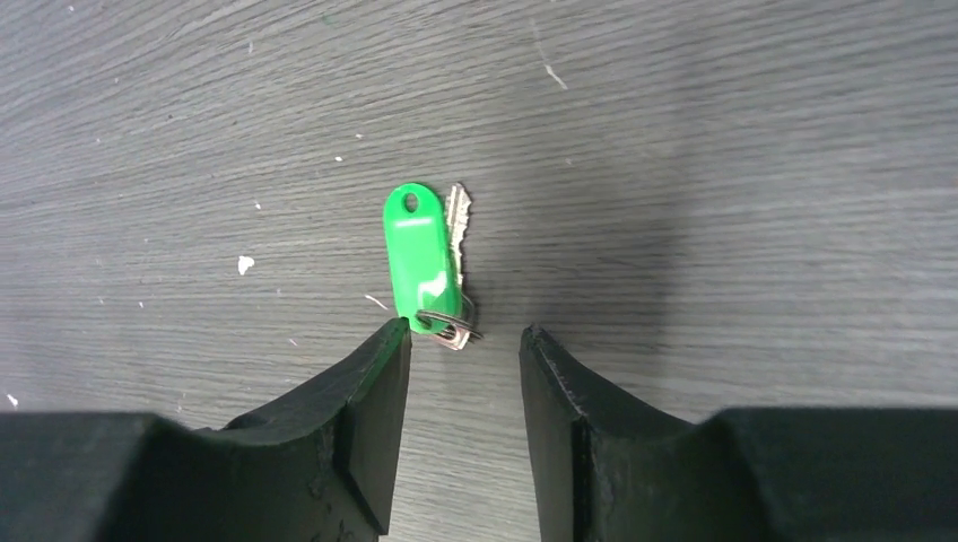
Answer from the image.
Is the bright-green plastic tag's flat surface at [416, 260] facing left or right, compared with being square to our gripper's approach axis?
left

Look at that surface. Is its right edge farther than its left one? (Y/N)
N

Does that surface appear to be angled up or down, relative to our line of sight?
down

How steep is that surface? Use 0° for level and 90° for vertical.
5°

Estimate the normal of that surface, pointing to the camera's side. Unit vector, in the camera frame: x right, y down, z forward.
[-0.38, 0.17, -0.91]

